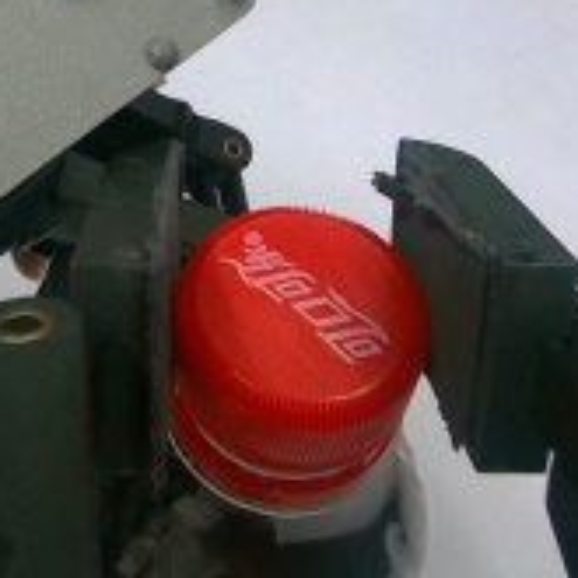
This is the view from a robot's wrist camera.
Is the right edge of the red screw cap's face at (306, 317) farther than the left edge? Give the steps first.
Normal (right, down, forward): (0.19, -0.58, -0.79)
Result: Yes.
